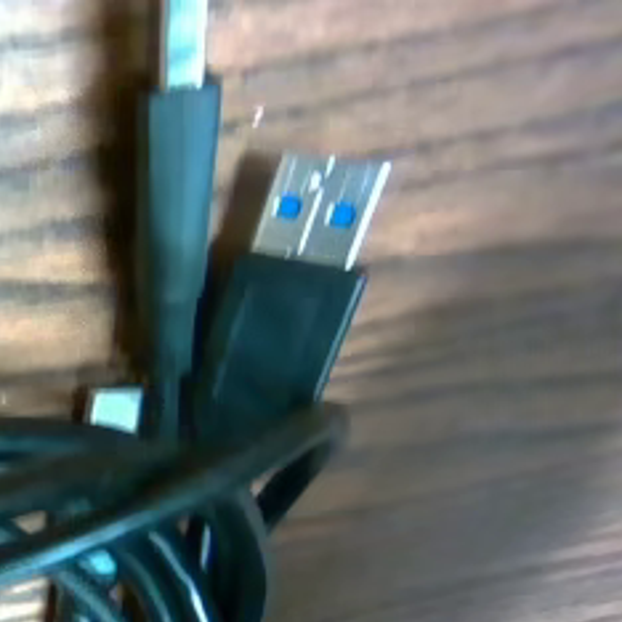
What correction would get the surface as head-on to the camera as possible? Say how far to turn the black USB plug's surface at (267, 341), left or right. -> turn it 11 degrees left
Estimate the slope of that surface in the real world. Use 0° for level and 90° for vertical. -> 32 degrees
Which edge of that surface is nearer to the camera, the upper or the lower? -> upper
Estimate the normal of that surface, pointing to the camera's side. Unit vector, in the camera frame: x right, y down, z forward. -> [0.23, 0.12, -0.97]
